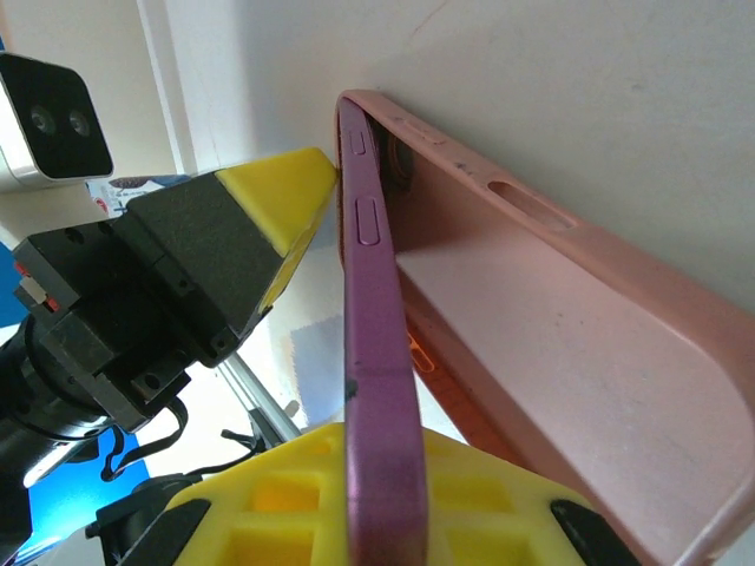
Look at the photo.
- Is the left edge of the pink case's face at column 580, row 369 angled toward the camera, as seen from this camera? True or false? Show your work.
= Normal (right, down, forward): x=-0.86, y=0.24, z=-0.45
Result: false
